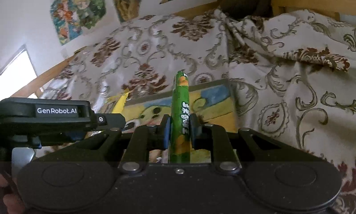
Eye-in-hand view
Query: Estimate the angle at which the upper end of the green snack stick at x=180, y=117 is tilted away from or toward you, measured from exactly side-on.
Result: 40° away from me
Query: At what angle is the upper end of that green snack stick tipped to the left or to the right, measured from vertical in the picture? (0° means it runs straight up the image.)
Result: 1° to the right
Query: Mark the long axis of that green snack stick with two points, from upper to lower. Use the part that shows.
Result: x=181, y=71 and x=179, y=162
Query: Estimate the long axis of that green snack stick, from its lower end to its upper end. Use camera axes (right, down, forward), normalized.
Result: (0.03, -0.76, 0.65)
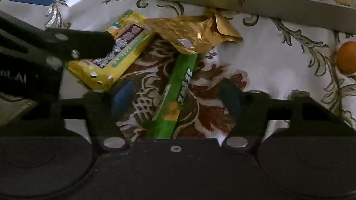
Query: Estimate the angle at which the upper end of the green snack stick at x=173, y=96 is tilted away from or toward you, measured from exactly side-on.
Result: 34° away from me
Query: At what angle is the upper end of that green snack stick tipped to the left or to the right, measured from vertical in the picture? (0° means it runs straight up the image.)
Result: 19° to the right
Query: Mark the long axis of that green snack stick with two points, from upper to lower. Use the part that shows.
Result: x=189, y=51 and x=158, y=140
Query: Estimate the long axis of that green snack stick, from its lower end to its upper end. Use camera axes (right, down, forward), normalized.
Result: (0.26, -0.81, 0.52)
